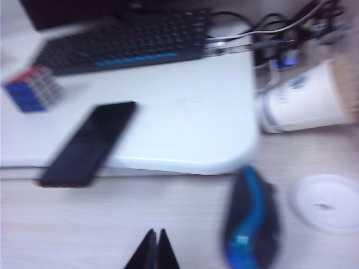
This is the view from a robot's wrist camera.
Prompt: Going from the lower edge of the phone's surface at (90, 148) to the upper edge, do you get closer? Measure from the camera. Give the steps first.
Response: Normal (right, down, forward): [-0.24, -0.77, -0.59]
Result: No.

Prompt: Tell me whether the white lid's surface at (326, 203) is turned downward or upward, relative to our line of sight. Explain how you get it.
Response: Normal (right, down, forward): [-0.21, -0.77, -0.60]
Result: Upward.

